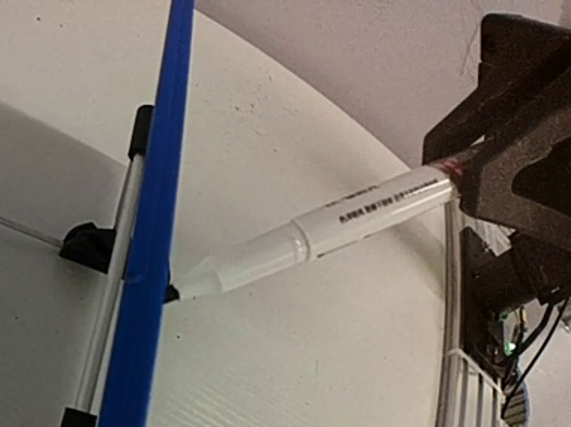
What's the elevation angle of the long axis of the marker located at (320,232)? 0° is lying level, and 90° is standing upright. 26°
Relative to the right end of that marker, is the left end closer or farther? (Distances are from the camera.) closer
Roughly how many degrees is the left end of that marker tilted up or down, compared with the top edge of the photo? 23° down
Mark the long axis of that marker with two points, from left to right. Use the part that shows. (177,293) and (463,172)
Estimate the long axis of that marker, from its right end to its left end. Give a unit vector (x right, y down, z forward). x=-0.85, y=0.35, z=-0.40
